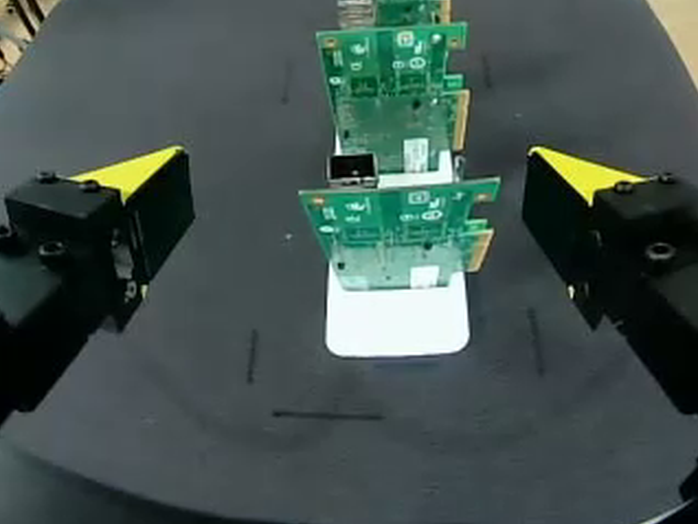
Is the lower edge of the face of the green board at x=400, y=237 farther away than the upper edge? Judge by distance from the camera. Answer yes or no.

Yes

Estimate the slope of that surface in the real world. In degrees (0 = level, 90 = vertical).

89 degrees

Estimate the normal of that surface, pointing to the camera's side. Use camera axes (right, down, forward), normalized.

[-0.02, 0.94, -0.34]

